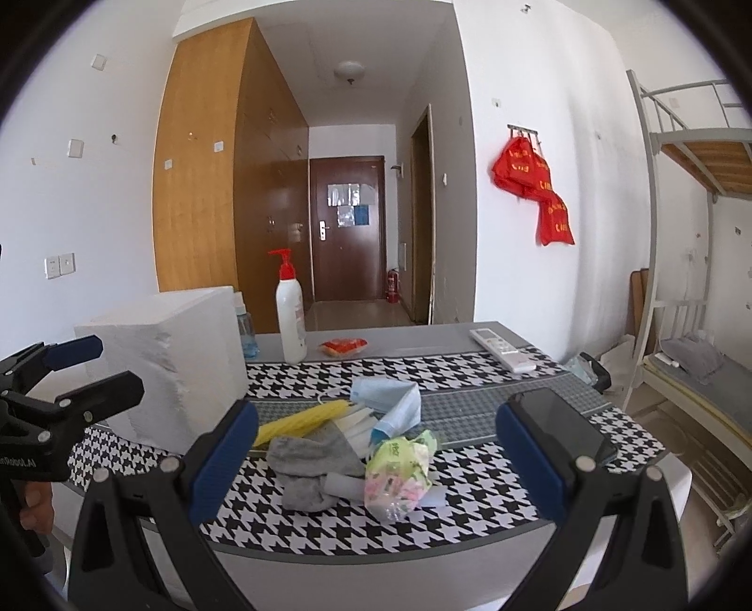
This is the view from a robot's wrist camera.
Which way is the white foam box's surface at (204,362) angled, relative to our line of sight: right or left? Right
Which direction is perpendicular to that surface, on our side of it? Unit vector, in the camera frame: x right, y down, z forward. (1.00, -0.02, 0.02)
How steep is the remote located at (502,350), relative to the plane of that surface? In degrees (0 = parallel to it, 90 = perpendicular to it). 6 degrees
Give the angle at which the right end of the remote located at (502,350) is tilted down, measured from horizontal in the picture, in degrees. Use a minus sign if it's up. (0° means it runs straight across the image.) 38
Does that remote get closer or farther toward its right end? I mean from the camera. Closer
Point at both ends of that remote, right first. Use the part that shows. (532,374) and (472,327)
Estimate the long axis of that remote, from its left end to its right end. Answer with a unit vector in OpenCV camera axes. (0.13, 0.25, -0.96)
